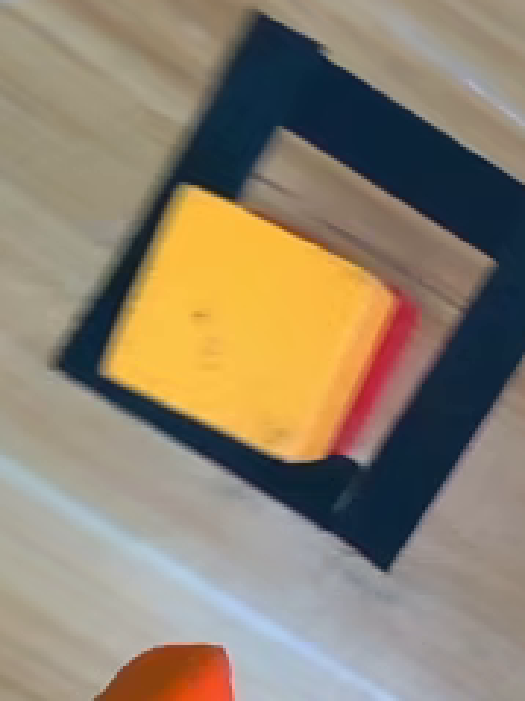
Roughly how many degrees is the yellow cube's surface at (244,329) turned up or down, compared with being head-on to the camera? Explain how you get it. Normal (right, down, forward): x=-0.22, y=0.00, z=-0.98
Result: up by 1°
